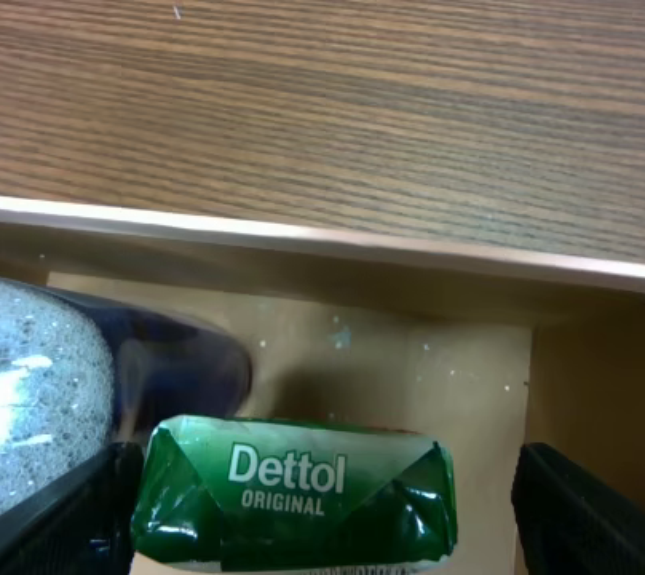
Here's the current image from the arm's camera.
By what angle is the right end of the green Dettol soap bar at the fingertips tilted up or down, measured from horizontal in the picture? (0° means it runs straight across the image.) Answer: 1 degree down
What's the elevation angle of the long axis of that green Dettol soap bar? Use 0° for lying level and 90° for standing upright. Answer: 8 degrees
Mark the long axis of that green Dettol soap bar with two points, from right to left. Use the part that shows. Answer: (x=454, y=500) and (x=136, y=493)
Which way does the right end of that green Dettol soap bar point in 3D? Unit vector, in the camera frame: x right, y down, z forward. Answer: [1.00, 0.03, 0.02]
